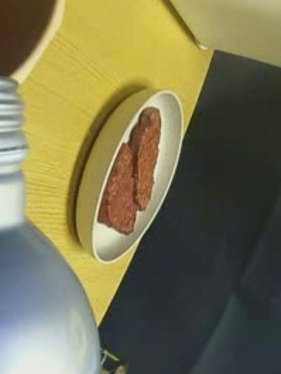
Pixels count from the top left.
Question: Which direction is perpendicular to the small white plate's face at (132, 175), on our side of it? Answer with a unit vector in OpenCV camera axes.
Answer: (0.87, 0.32, -0.36)

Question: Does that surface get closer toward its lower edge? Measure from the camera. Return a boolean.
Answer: false

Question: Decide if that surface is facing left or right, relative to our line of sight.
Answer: right

